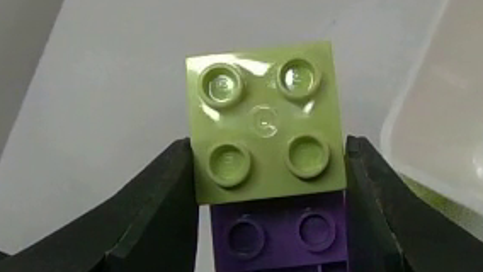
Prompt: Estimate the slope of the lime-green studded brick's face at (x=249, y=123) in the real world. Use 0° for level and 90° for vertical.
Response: 46 degrees

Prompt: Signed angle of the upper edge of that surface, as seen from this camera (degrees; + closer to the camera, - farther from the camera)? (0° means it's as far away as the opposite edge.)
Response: 1

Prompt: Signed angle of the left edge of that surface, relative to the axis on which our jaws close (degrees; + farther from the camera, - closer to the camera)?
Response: -3

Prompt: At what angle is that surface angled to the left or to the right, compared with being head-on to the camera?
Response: left by 2 degrees

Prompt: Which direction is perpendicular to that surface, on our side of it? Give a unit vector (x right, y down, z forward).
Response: (-0.04, 0.03, -1.00)

